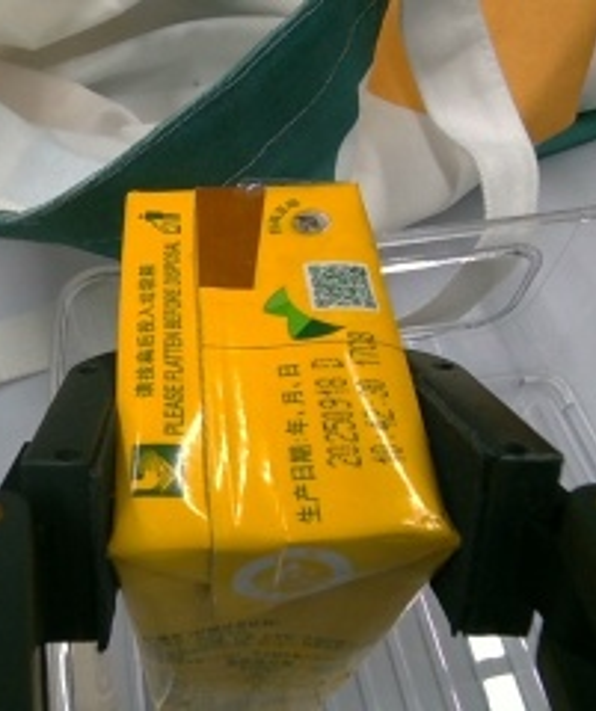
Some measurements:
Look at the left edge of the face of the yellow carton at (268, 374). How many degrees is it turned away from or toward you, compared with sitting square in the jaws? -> away from me by 1 deg
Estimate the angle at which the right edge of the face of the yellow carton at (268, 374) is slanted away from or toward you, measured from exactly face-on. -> away from me by 5 deg
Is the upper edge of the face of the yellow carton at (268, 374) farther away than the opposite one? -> yes
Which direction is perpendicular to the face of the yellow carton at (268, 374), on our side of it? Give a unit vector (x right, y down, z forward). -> (0.11, -0.58, -0.81)
